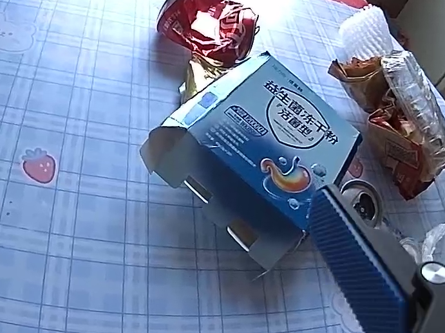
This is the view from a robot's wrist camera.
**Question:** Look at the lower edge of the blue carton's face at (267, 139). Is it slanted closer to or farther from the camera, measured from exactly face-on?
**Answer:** Closer

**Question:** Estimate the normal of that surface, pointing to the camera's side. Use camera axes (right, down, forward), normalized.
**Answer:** x=0.38, y=-0.48, z=-0.79

